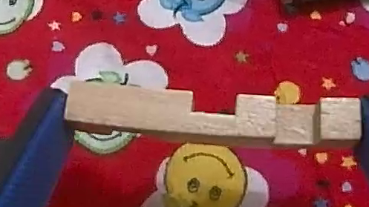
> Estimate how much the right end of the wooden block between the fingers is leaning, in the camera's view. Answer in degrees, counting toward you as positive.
3
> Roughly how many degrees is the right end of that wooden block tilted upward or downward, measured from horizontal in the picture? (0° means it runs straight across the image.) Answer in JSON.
{"direction": "down", "degrees": 6}
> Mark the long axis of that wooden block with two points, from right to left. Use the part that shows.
(360, 130) and (63, 100)
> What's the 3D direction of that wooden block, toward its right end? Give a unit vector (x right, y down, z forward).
[0.99, 0.11, -0.11]
